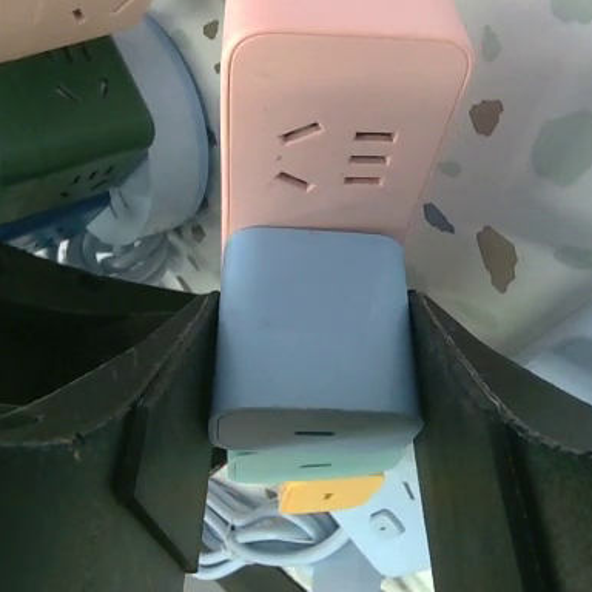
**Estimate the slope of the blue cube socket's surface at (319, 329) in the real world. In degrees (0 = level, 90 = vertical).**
77 deg

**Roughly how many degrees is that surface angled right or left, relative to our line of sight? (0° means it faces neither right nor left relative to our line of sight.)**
6 deg right

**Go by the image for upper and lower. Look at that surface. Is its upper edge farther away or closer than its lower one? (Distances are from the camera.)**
farther away

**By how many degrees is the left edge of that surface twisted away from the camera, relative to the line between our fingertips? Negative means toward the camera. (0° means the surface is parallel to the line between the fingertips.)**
-6

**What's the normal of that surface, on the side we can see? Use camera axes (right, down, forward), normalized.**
x=0.07, y=-0.42, z=-0.91

